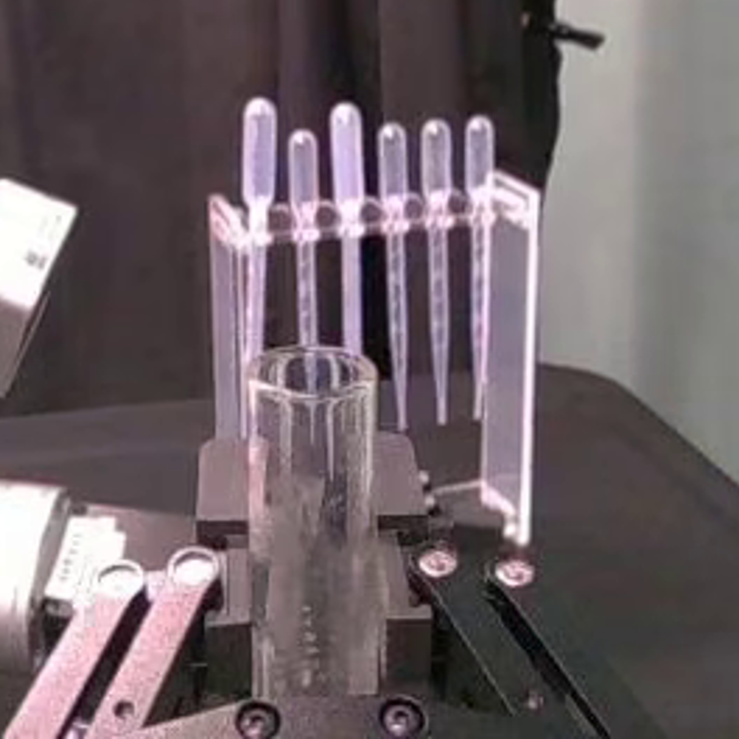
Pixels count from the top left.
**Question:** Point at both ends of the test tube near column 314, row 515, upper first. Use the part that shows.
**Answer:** column 314, row 348 and column 315, row 700

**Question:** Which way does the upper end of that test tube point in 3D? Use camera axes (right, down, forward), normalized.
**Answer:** [0.00, -0.99, -0.11]

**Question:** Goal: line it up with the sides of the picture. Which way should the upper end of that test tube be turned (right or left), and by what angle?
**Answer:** 0°

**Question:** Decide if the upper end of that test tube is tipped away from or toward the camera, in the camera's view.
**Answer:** toward the camera

